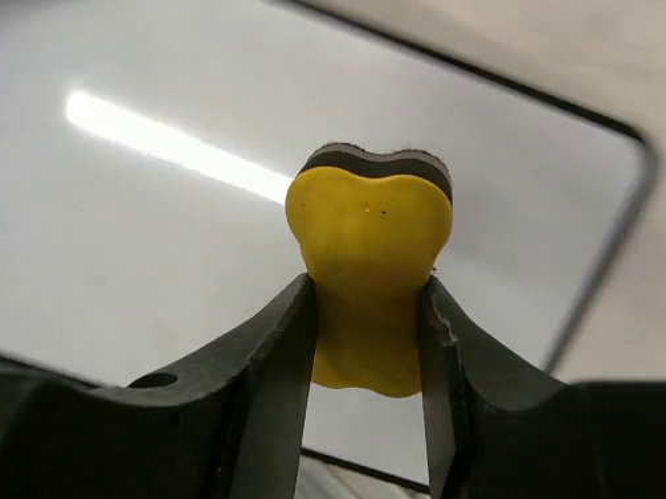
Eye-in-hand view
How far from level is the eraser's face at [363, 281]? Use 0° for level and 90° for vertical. 34 degrees.
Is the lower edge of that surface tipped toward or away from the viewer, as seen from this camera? Away from the viewer.
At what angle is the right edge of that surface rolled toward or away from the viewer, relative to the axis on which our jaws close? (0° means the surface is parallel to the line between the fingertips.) 0 degrees.
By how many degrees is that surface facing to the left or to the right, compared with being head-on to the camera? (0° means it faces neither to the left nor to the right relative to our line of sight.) To the left by 4 degrees.
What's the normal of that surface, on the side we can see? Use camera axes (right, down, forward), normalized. [-0.11, 0.56, -0.82]
